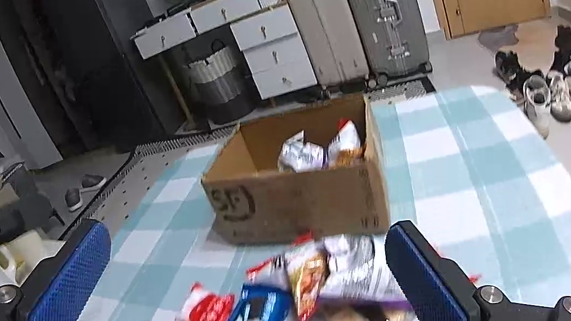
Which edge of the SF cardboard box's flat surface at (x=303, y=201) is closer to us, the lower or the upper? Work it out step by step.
Normal (right, down, forward): (-0.21, 0.56, -0.80)
Result: The upper edge.
